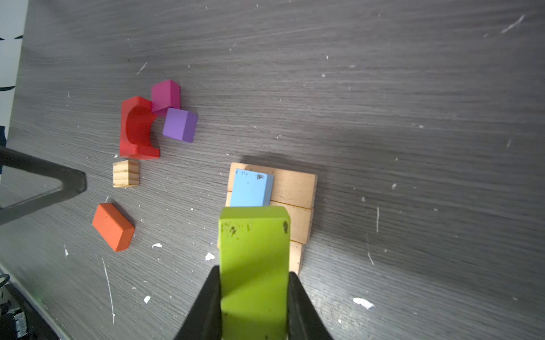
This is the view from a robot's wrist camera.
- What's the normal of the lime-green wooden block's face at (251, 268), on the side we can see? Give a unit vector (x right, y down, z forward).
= x=0.10, y=0.10, z=-0.99
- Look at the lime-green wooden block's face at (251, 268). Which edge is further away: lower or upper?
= Lower.
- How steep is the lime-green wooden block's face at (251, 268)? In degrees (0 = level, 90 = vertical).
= 28 degrees.
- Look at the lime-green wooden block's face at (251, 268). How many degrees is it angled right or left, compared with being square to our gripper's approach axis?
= Right by 2 degrees.
